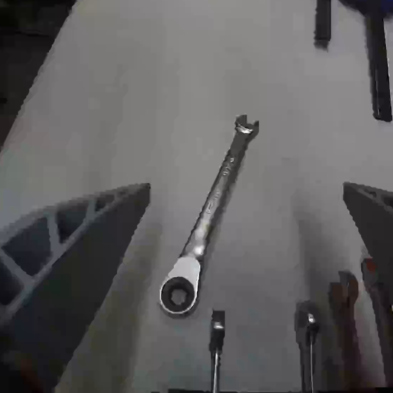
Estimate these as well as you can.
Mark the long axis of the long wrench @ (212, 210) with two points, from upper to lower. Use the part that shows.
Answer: (251, 117) and (168, 314)
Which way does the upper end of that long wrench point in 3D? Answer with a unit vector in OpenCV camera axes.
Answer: x=0.38, y=-0.80, z=0.47
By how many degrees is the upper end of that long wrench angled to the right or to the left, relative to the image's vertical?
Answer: To the right by 23 degrees.
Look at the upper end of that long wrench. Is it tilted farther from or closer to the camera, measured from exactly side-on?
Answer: Farther from the camera.
